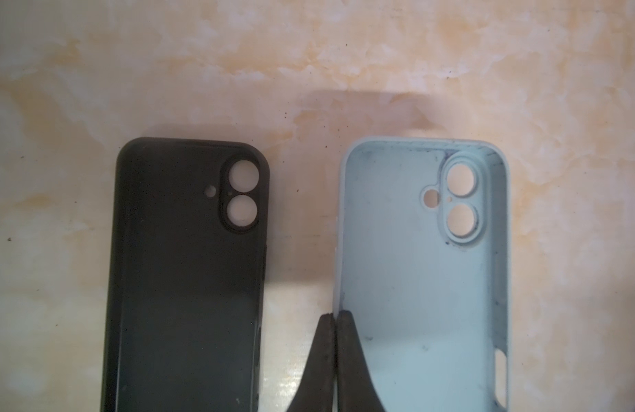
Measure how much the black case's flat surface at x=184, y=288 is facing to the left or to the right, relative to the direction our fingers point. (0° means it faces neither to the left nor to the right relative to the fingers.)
6° to the right

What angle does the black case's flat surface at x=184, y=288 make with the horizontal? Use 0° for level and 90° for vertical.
1°

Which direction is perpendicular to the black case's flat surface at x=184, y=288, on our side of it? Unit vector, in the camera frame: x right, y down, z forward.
(0.04, 0.03, -1.00)

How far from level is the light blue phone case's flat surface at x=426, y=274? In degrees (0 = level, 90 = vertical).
2°

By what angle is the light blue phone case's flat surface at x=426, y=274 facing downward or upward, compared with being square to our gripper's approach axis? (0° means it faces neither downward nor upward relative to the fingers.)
29° upward

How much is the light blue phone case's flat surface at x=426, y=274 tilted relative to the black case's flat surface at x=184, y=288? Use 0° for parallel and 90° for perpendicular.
2°

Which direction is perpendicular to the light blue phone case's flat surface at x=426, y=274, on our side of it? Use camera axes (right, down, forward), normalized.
(0.02, -0.01, -1.00)

